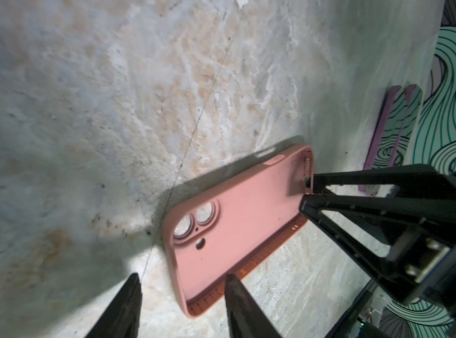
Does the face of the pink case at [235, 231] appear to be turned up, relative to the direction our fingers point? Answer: Yes
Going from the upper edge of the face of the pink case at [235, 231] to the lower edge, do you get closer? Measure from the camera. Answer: No
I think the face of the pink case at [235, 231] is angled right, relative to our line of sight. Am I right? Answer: Yes
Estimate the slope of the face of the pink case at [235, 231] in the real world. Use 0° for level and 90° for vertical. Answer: 1 degree
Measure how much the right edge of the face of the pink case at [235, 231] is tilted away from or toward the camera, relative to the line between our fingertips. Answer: Away from the camera by 31 degrees
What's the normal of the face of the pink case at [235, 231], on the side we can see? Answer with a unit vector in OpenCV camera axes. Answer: [0.71, 0.17, -0.68]
